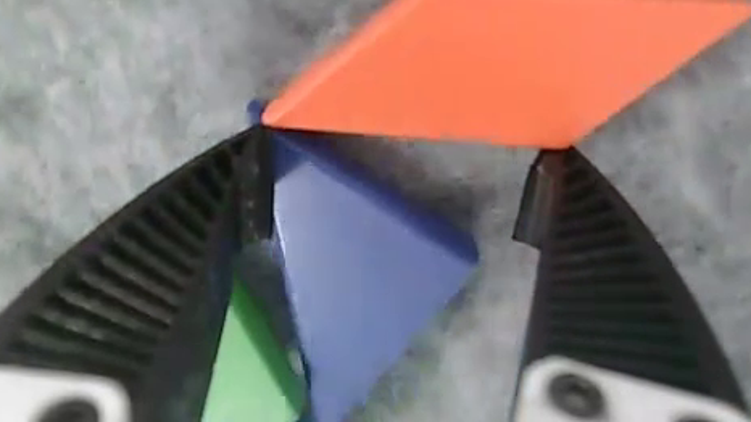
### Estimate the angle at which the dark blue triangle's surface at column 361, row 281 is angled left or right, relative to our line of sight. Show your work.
Normal (right, down, forward): [-0.03, 0.52, -0.85]
Result: 3 degrees left.

